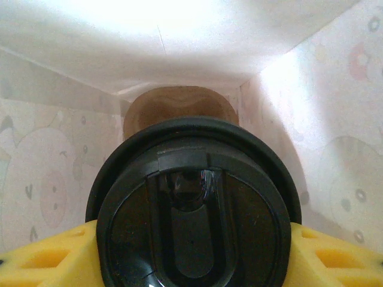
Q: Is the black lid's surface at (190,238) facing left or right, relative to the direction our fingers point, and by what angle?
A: Right by 2 degrees.
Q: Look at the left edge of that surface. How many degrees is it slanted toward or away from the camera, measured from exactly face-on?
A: Toward by 1 degree.
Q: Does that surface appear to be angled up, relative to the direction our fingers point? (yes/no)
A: Yes.
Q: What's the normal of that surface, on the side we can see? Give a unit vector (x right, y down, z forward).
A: (0.02, 0.02, -1.00)
